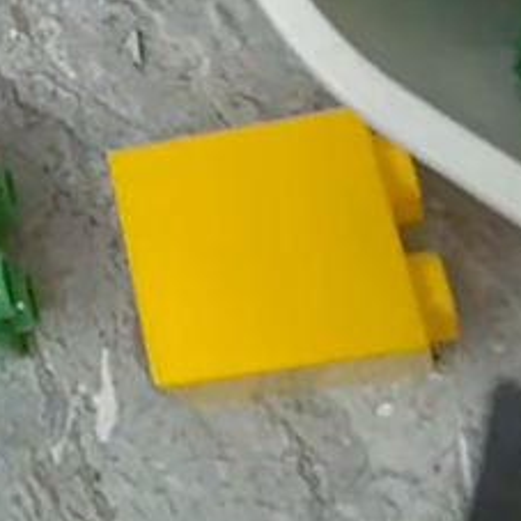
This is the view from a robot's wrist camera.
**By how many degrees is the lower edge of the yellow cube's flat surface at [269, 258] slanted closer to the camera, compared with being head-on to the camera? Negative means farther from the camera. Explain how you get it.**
Normal (right, down, forward): x=-0.10, y=-0.13, z=-0.99
Result: 8

